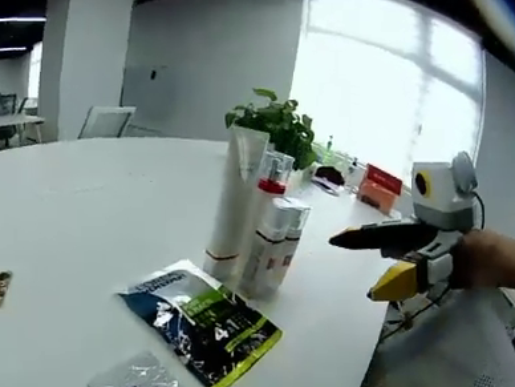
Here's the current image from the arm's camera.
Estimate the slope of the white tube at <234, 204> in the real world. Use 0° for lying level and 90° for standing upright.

88°

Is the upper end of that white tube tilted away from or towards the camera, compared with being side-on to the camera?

towards

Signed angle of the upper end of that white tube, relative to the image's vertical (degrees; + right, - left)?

12

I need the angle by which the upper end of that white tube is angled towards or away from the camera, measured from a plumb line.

0°

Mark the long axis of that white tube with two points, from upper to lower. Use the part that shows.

<248, 128> and <216, 279>

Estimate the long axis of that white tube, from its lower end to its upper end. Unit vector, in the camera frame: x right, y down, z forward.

(0.24, -0.94, -0.25)

